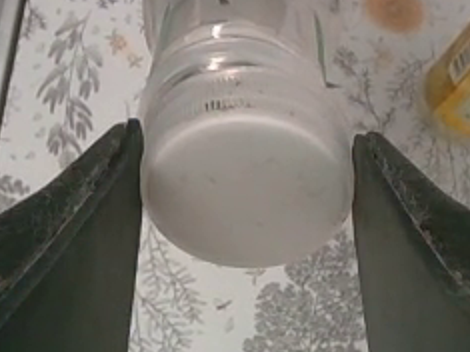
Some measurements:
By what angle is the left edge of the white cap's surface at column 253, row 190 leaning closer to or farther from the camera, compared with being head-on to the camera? 1 deg closer
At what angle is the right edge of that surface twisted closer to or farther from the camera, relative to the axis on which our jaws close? 1 deg farther
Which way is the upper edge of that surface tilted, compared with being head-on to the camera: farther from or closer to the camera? Closer
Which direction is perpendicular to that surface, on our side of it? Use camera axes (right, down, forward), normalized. (0.00, 0.63, -0.77)
